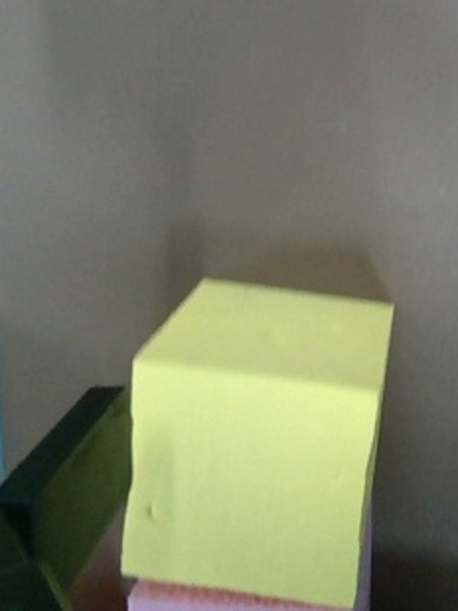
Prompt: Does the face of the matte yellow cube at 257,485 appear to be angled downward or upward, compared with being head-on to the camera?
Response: Downward.

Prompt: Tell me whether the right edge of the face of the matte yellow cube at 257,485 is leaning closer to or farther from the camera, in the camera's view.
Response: Closer to the camera.

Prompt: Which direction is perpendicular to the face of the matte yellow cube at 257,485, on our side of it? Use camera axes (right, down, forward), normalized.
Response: (-0.24, 0.34, -0.91)

